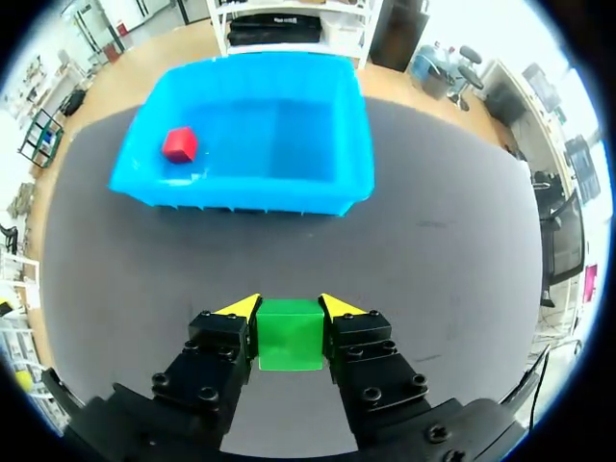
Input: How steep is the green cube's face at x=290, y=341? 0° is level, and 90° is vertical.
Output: 6 degrees
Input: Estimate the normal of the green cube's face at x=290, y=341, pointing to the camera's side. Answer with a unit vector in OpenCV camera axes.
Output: x=0.12, y=-0.10, z=-0.99
